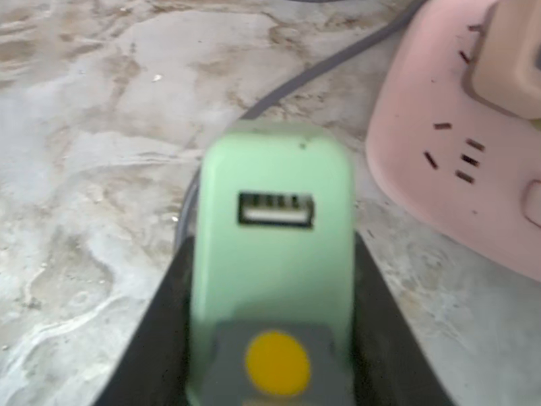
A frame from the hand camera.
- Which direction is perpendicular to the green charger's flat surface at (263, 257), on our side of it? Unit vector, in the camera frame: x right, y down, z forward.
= x=-0.02, y=0.18, z=-0.98
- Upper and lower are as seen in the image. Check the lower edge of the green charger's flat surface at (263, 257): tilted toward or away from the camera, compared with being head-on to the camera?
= away from the camera
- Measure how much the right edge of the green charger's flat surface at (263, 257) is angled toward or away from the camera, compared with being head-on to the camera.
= toward the camera by 2°
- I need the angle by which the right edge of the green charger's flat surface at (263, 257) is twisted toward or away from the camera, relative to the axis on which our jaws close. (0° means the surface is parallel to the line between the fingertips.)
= toward the camera by 1°
